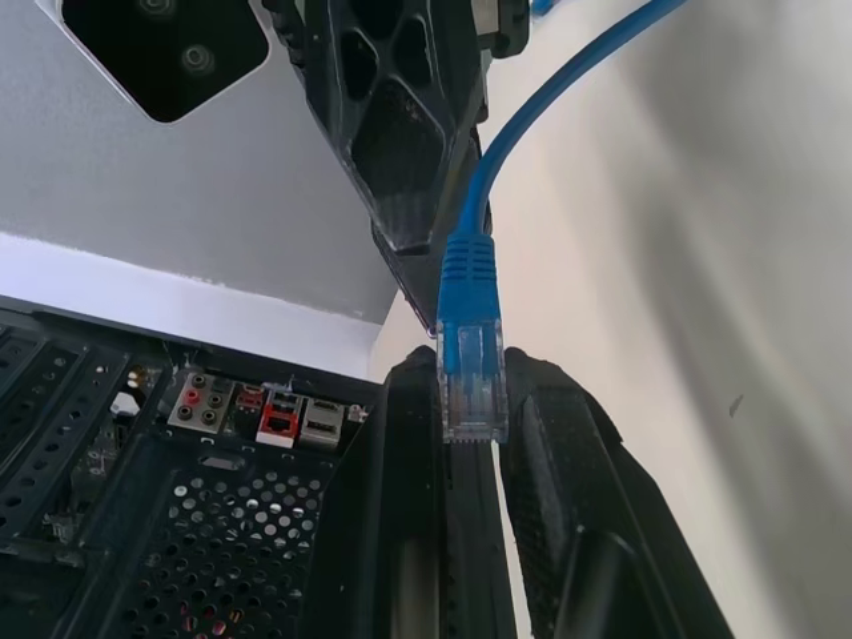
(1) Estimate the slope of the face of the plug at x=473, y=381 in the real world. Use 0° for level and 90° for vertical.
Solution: 71°
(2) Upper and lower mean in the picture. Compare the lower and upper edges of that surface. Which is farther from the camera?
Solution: The upper edge
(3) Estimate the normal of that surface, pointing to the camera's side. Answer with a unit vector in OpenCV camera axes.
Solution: x=-0.04, y=-0.37, z=-0.93
